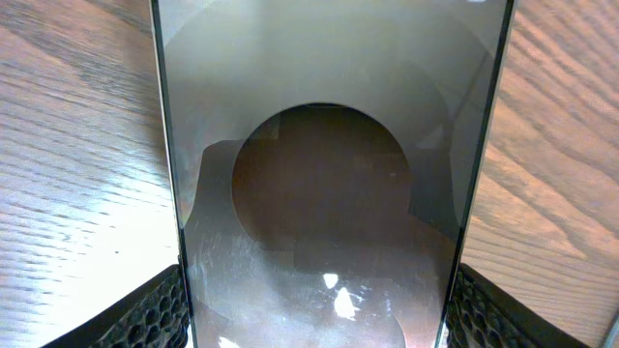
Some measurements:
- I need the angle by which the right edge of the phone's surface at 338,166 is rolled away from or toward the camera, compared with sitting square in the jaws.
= 0 deg
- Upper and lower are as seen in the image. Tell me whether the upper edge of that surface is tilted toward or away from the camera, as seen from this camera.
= toward
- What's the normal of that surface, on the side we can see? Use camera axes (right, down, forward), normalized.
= [0.00, 0.31, -0.95]
